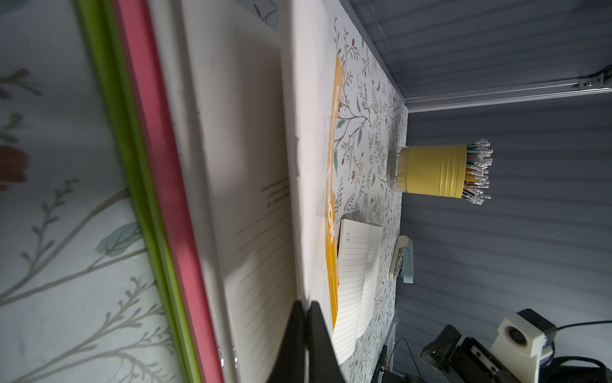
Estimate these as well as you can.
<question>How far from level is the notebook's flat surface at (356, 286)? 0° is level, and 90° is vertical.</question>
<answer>1 deg.</answer>
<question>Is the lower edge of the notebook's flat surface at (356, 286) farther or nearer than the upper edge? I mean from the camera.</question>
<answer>Farther.</answer>
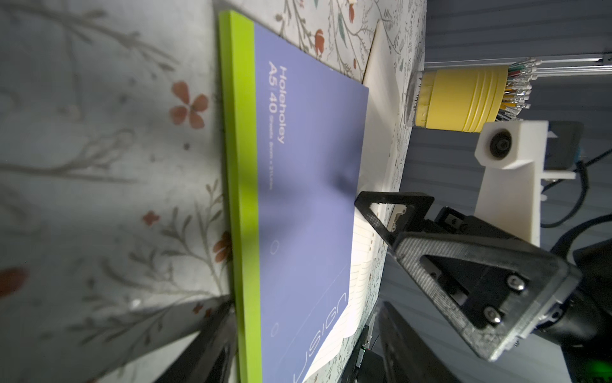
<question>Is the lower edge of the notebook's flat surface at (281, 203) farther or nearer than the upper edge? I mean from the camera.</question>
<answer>Farther.</answer>
